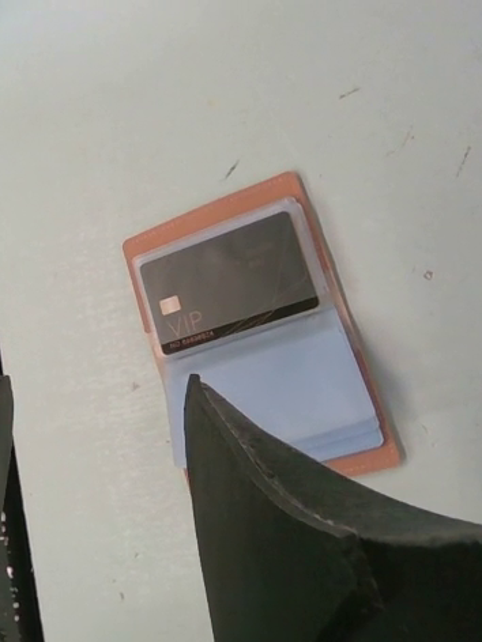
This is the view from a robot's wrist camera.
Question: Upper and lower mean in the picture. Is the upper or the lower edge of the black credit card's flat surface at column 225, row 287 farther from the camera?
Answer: The upper edge.

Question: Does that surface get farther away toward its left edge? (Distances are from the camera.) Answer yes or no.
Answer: Yes.

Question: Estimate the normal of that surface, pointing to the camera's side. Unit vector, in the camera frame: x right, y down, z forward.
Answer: (-0.19, -0.13, -0.97)

